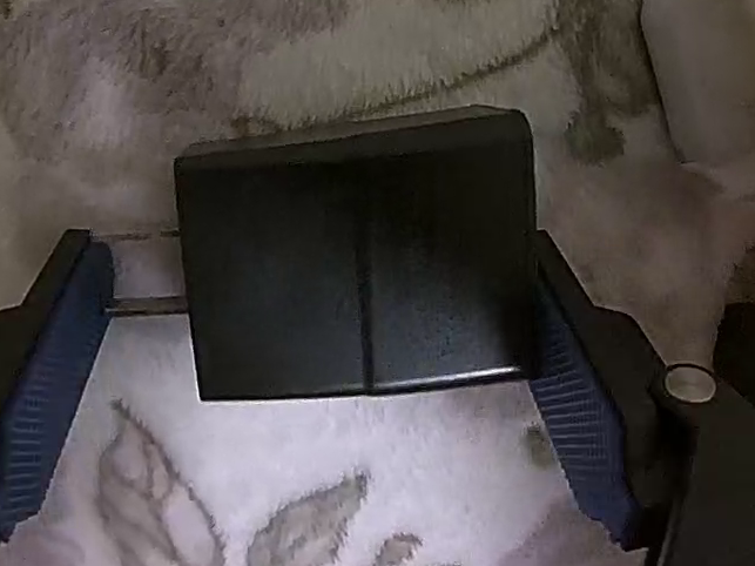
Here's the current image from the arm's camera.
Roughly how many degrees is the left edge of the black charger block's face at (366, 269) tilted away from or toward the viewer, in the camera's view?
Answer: 5° toward.
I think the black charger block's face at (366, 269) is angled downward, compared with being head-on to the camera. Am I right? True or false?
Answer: True.
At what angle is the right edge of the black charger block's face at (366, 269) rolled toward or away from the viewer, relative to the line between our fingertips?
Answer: 1° toward.
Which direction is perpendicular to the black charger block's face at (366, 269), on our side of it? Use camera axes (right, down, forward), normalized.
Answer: [0.09, 0.37, -0.92]
